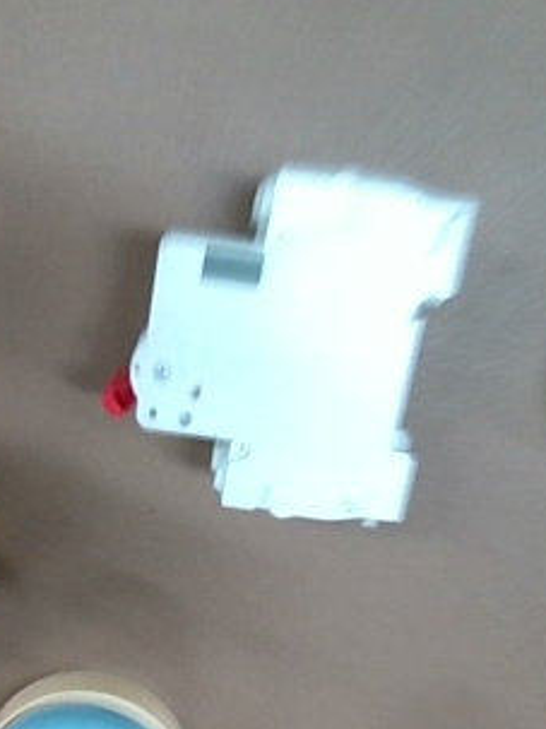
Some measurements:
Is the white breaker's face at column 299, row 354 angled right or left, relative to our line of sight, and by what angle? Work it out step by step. Normal (right, down, forward): x=0.09, y=0.14, z=-0.99
Result: 7 degrees right.
